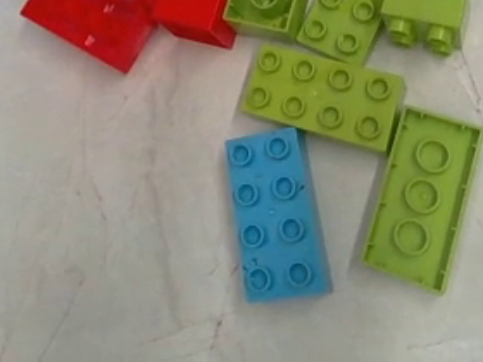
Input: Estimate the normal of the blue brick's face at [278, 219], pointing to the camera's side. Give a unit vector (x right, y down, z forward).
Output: x=-0.27, y=-0.08, z=-0.96
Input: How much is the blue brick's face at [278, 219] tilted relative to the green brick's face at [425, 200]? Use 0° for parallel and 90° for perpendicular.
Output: 2 degrees.
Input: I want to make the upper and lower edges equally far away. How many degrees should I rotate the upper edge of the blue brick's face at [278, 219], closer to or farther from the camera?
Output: Turn it 2 degrees closer to the camera.
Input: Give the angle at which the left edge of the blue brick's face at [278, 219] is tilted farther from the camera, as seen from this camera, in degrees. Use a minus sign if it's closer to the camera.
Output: 13
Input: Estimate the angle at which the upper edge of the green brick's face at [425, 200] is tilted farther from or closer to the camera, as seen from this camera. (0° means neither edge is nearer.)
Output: 4 degrees farther from the camera.
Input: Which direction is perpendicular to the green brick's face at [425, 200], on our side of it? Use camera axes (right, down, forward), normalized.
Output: x=-0.29, y=-0.10, z=-0.95
